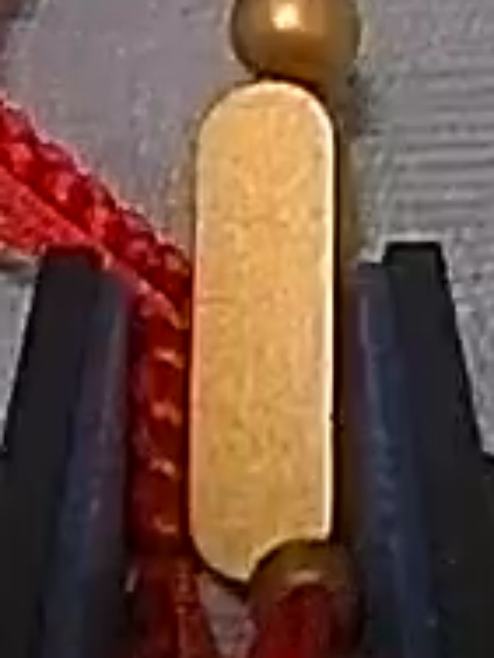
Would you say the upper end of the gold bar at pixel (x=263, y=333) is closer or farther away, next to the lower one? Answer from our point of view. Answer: Farther away
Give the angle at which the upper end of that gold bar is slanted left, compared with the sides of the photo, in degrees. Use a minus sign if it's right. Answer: -2
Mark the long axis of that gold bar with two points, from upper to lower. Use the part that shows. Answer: (x=272, y=81) and (x=254, y=583)
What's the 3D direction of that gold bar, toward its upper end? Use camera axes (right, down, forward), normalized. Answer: [0.04, -0.97, 0.25]
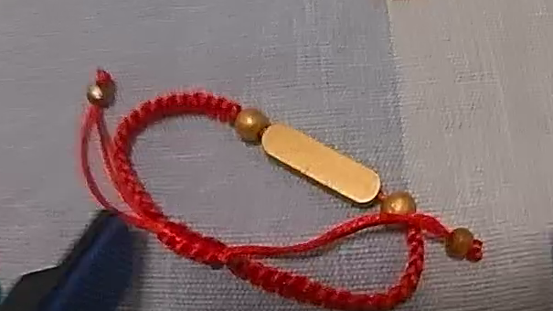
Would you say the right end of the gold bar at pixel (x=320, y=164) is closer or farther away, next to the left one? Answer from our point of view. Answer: Closer
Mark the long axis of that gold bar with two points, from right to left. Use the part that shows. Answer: (x=377, y=196) and (x=264, y=132)
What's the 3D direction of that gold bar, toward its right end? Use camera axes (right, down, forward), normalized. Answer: [0.83, 0.48, -0.28]
